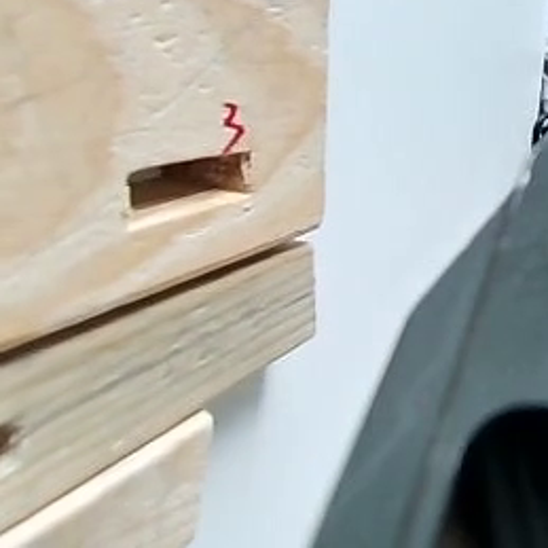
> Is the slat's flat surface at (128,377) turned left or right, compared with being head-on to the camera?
right
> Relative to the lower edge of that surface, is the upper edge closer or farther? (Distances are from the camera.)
closer
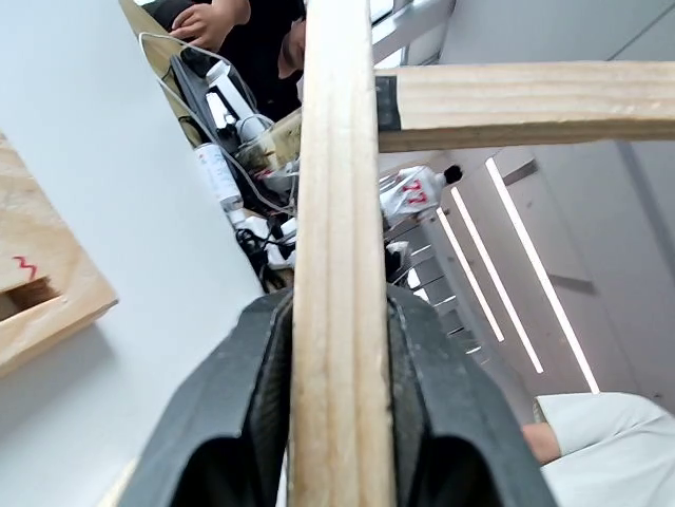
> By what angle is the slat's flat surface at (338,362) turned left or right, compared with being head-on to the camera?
left by 1 degree
